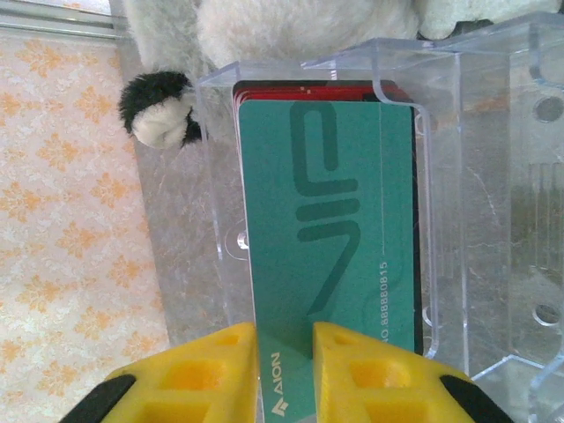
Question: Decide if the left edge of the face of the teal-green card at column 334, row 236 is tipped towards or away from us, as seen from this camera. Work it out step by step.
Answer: Normal (right, down, forward): (0.40, 0.11, -0.91)
Result: Towards

